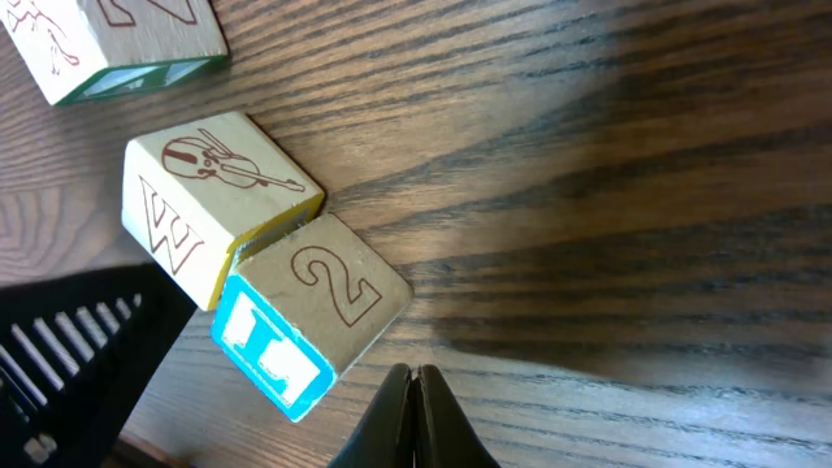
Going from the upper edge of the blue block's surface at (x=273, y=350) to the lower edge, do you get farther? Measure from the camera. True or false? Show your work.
Normal (right, down, forward): (-0.44, 0.38, -0.81)
Result: True
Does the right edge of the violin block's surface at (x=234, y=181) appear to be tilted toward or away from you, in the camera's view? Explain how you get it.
Normal (right, down, forward): (0.49, -0.58, -0.65)
Result: Away
